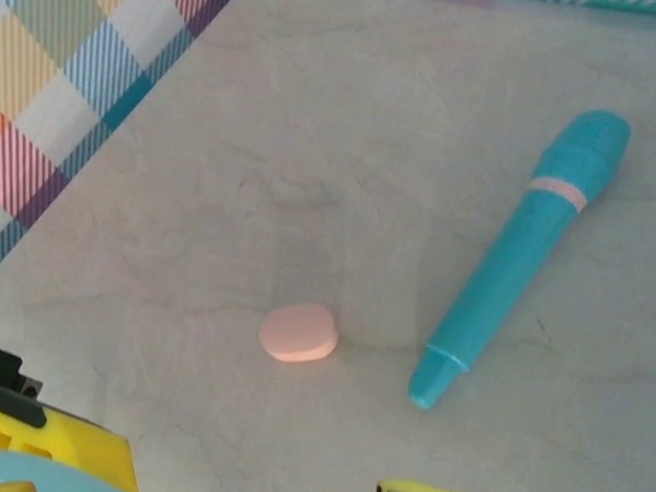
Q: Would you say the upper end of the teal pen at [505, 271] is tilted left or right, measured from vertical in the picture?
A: Right.
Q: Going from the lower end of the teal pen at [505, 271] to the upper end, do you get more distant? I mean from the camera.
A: Yes.
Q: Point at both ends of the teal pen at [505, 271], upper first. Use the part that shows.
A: [612, 113] and [415, 404]
